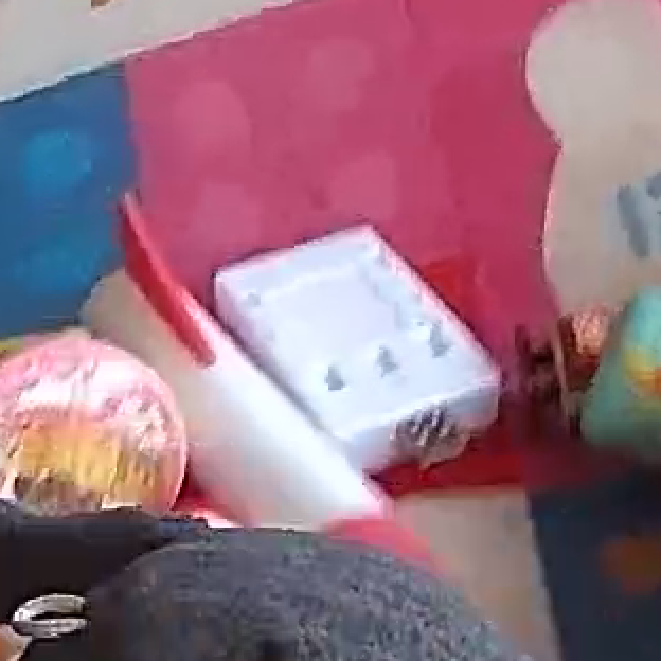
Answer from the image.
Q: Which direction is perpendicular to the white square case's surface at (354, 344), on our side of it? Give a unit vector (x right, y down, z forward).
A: [-0.04, -0.78, -0.63]
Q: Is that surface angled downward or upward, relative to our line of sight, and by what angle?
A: Upward by 51°
